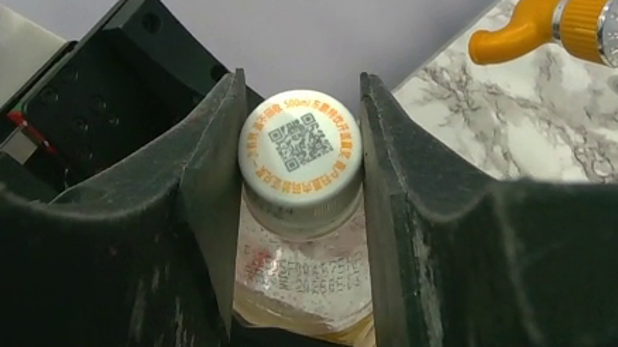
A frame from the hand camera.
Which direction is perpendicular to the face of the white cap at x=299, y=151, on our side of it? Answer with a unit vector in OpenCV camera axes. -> [-0.04, -0.36, -0.93]
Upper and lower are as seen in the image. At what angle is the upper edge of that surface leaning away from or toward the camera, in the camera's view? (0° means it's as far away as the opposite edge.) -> 23° away from the camera
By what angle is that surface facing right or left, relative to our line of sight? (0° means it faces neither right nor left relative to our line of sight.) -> 4° left
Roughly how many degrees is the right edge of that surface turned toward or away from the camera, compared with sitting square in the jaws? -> 0°
